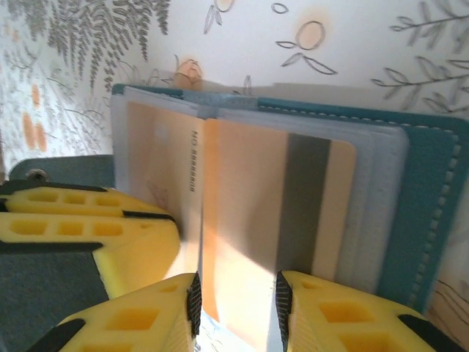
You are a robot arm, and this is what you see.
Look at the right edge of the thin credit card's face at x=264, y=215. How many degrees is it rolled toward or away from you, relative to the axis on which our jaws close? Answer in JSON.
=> {"direction": "toward", "degrees": 40}
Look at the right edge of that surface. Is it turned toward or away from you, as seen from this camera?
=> toward
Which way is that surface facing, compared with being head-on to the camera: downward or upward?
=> down
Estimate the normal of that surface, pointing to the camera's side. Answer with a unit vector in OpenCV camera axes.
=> [-0.64, 0.19, -0.75]
